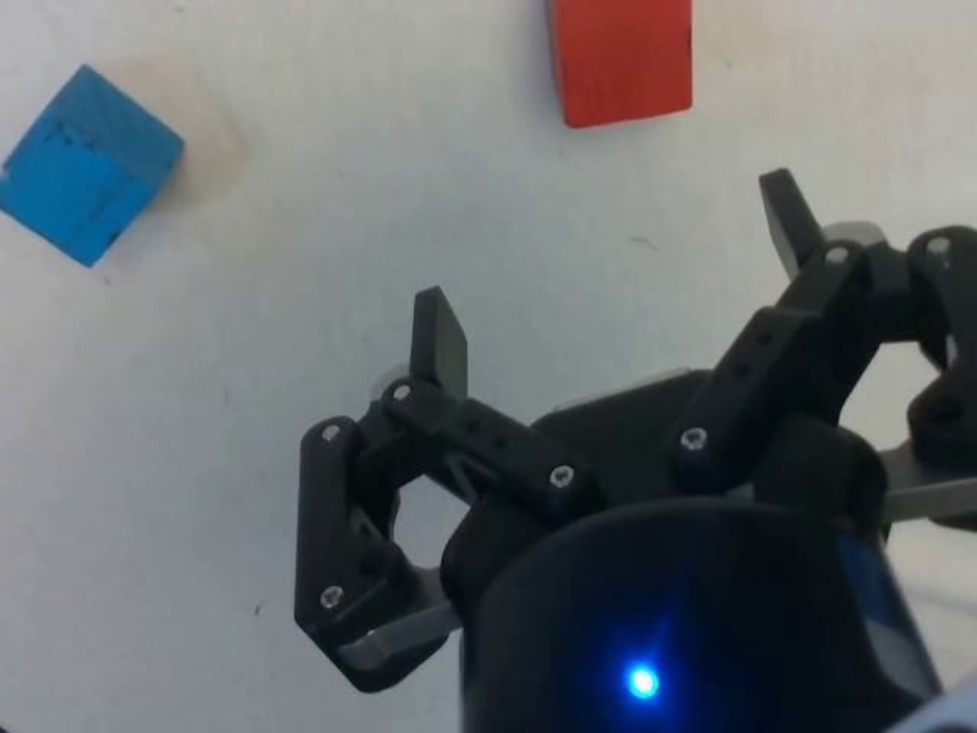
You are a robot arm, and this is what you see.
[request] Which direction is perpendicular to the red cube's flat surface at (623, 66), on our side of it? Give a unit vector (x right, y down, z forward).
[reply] x=0.01, y=0.62, z=-0.78
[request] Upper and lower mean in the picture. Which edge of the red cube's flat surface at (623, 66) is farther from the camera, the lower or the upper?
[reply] Lower.
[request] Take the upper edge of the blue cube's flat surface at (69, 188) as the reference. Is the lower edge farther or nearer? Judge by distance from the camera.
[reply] Farther.
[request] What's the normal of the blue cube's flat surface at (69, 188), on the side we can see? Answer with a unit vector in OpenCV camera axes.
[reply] x=0.04, y=0.57, z=-0.82
